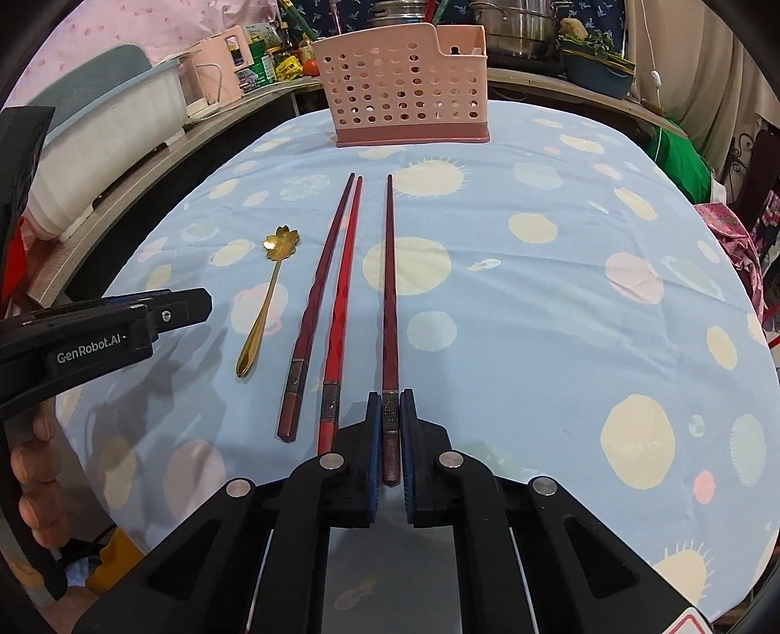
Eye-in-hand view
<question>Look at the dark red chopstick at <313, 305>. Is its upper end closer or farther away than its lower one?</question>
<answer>Farther away.</answer>
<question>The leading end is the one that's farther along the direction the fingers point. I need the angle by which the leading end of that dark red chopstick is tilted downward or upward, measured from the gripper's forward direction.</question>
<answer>Up by 39 degrees.</answer>
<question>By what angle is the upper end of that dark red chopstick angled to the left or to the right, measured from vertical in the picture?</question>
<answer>Right by 14 degrees.</answer>
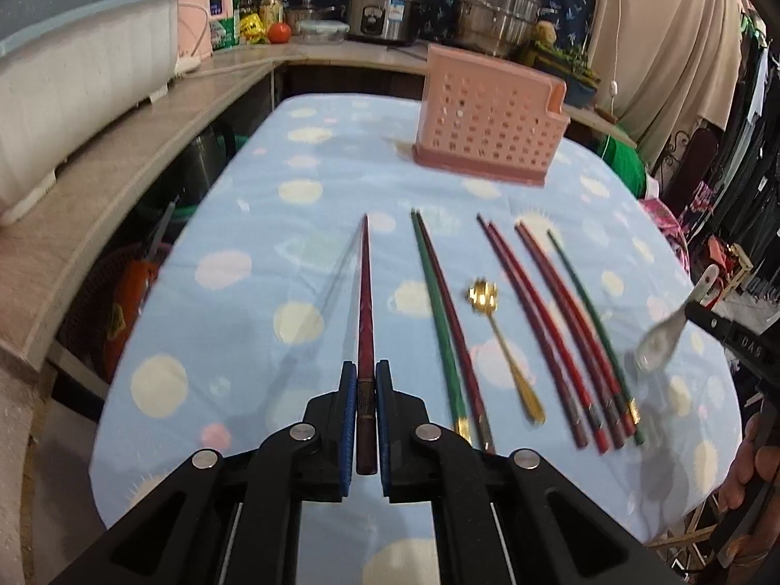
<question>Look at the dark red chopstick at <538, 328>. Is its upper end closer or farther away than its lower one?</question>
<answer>Farther away.</answer>
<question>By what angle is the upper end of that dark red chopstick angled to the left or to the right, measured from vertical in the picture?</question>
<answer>Left by 24 degrees.</answer>
